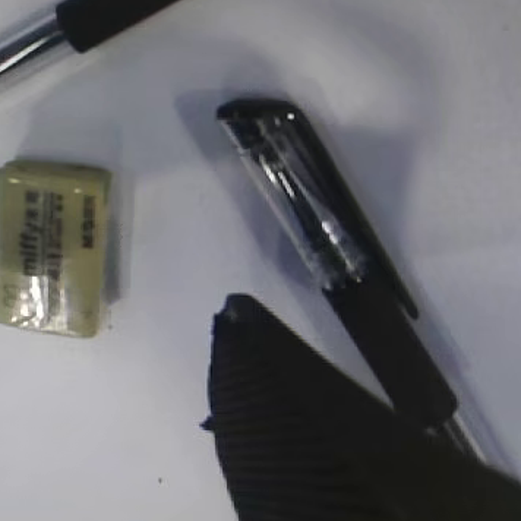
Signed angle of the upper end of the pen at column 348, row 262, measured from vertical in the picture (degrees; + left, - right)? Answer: 29
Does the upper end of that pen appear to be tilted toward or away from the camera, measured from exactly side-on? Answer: Toward
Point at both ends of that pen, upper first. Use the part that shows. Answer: column 250, row 90 and column 462, row 465
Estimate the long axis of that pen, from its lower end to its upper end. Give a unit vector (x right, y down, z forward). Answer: (-0.45, -0.84, -0.29)
